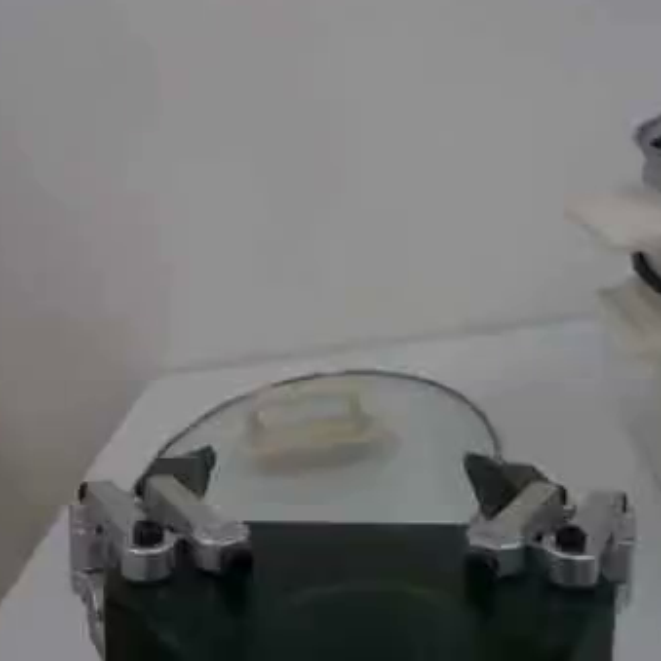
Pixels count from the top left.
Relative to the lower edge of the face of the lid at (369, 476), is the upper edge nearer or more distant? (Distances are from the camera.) more distant
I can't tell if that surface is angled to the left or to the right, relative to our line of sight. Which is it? to the left
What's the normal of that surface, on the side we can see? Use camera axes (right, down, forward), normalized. [-0.19, -0.89, -0.42]
